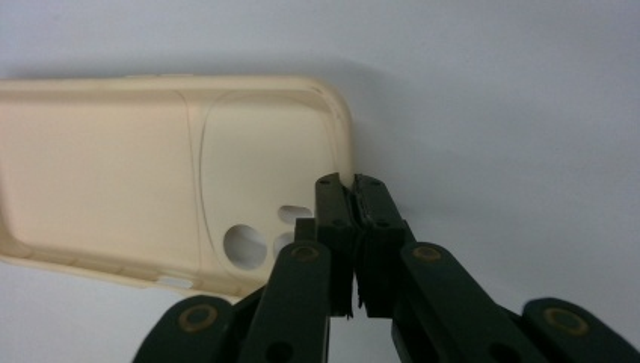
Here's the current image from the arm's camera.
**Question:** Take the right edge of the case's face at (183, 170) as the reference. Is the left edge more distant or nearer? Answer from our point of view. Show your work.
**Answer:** Normal (right, down, forward): (-0.22, 0.27, -0.94)
Result: More distant

